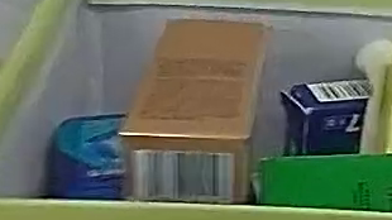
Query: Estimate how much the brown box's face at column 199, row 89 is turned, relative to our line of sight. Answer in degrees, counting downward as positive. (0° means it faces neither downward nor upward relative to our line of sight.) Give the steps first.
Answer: Normal (right, down, forward): x=0.00, y=-0.90, z=-0.44
Result: -65
